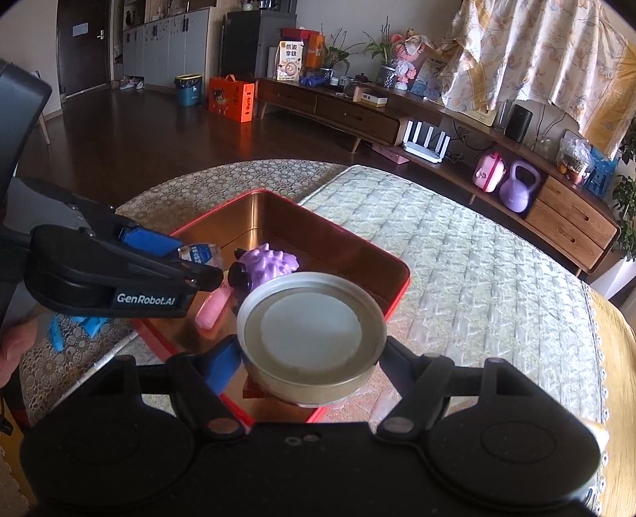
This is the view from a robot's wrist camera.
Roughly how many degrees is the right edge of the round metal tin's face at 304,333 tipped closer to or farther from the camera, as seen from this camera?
3° closer to the camera.
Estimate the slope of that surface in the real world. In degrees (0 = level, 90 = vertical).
9°.
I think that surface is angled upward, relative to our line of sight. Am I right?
Yes.
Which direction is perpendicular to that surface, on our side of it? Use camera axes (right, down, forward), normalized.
x=-0.01, y=-0.75, z=-0.66
